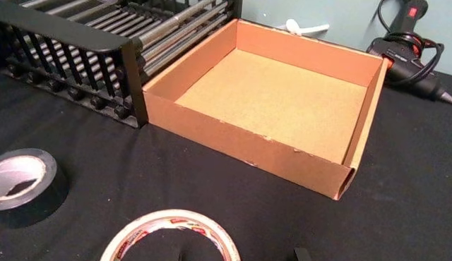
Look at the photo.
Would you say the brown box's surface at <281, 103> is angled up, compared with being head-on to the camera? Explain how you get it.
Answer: Normal (right, down, forward): [0.04, -0.75, -0.66]
Result: yes
